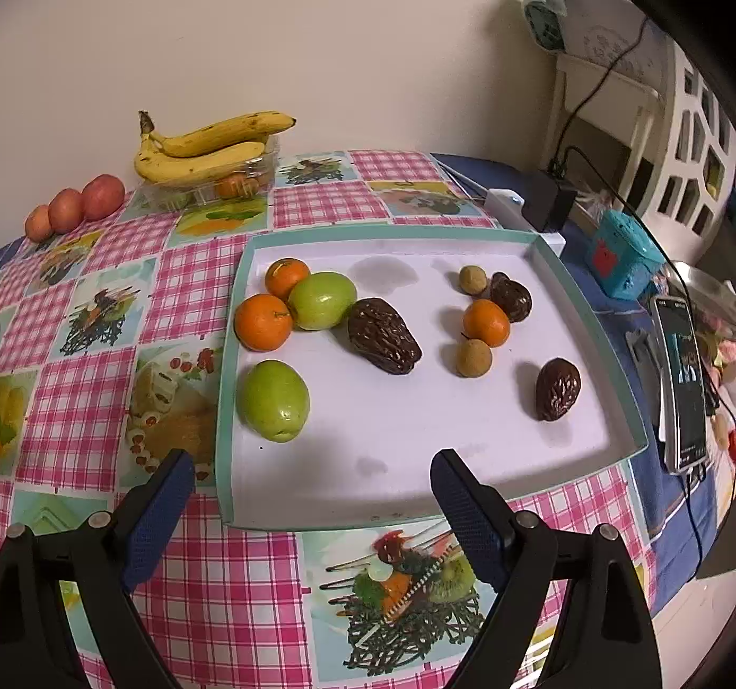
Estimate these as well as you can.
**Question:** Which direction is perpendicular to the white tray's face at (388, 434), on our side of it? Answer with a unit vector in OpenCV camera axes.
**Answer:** x=0.08, y=-0.58, z=-0.81

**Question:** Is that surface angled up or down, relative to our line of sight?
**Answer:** Up

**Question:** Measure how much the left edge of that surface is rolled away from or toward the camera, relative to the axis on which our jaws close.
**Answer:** 4 degrees away from the camera

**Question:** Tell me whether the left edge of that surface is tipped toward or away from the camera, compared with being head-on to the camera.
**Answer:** Toward the camera

